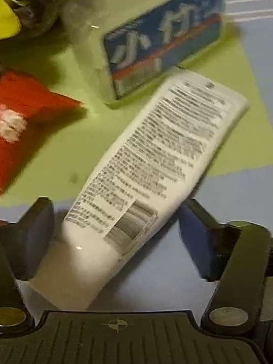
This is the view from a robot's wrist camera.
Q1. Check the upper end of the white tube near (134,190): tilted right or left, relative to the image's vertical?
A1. Right

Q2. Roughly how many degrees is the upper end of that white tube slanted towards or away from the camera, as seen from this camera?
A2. Away by 21°

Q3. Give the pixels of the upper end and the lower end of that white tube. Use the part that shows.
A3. (214,75) and (50,302)

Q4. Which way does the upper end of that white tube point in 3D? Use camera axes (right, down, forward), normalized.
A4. x=0.55, y=-0.77, z=0.33

